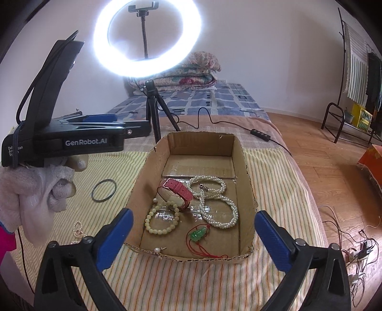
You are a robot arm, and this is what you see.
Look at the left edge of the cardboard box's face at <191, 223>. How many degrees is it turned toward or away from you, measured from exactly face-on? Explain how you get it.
Normal (right, down, forward): [-0.07, -0.79, -0.60]
Result: 4 degrees away
